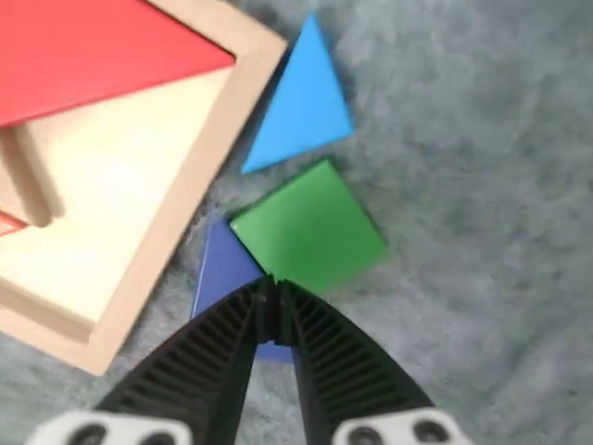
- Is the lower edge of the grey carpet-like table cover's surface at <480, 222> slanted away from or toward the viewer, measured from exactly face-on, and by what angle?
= 21 degrees away from the viewer
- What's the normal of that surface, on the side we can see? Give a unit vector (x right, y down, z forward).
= x=-0.03, y=0.33, z=-0.94
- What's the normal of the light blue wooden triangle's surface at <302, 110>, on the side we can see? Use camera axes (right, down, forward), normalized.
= x=-0.07, y=0.36, z=-0.93
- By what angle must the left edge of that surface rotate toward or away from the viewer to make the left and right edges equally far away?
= turn it 3 degrees toward the viewer
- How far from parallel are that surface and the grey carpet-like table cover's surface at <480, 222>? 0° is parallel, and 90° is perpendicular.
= 3 degrees
